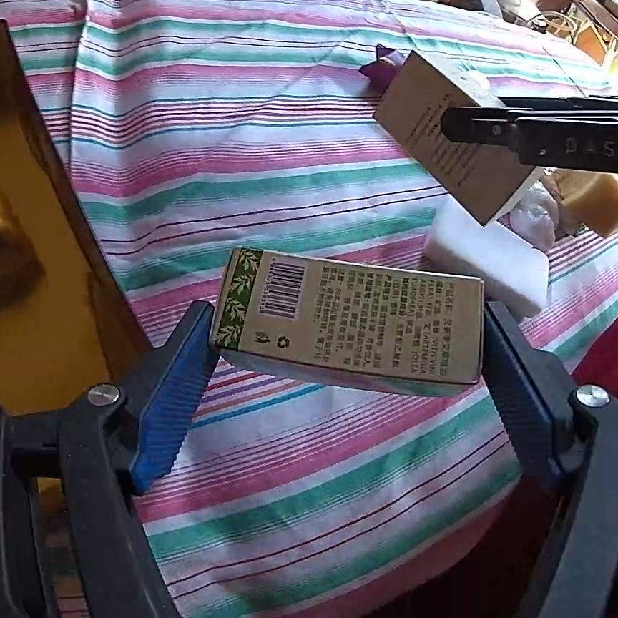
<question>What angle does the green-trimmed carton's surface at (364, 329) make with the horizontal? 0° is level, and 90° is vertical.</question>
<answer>22 deg.</answer>
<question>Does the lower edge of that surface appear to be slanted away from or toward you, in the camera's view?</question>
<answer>Toward me.</answer>
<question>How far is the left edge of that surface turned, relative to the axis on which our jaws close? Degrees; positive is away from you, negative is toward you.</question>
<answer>1</answer>
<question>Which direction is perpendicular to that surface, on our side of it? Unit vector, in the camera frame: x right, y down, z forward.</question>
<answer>(-0.08, -0.35, -0.93)</answer>
